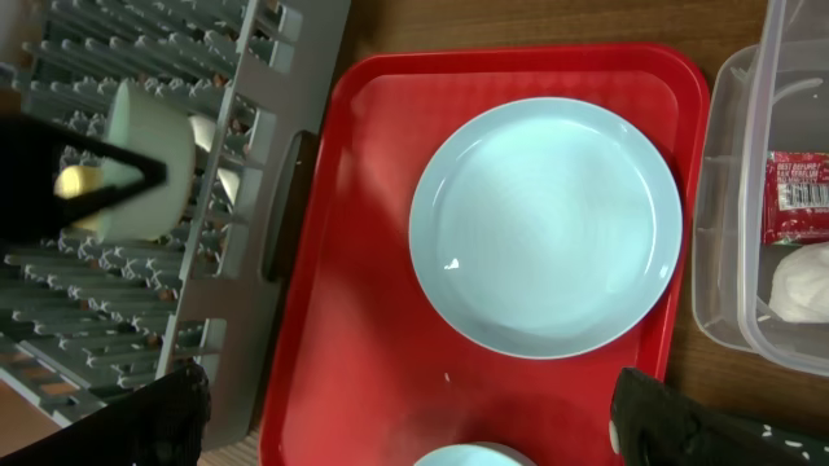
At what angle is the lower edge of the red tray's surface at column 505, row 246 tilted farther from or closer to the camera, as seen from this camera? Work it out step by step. Normal (right, down, forward): [-0.43, -0.13, -0.89]
Result: 6 deg closer
